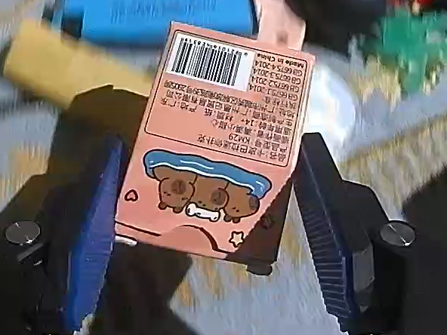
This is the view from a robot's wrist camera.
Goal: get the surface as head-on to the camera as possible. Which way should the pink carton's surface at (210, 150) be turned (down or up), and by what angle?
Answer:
Turn it down by 6 degrees
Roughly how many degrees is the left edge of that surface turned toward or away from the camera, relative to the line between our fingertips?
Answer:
Toward by 1 degree
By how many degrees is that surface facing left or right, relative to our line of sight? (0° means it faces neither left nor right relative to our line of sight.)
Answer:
Right by 3 degrees
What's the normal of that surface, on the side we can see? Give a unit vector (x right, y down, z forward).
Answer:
[0.07, -0.07, -0.99]
